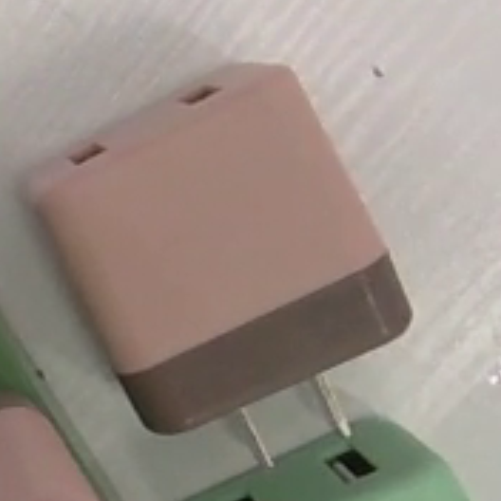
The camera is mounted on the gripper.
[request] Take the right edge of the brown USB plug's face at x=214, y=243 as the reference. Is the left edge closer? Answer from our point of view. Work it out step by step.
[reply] Normal (right, down, forward): (0.28, 0.18, -0.94)
Result: yes
